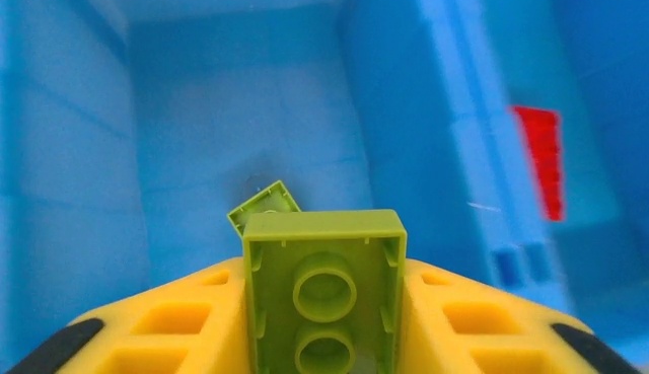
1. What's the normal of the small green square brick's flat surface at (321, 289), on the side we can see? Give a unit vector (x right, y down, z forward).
[0.06, 0.31, -0.95]
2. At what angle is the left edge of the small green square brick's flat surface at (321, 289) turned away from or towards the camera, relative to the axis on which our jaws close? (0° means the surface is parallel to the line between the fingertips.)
4 degrees towards the camera
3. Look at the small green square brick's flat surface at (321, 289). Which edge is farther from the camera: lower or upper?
The lower edge
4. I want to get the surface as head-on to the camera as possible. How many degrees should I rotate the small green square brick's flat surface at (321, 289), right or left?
Turn it 4 degrees left
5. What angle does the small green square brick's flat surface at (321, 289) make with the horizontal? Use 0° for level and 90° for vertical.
24 degrees
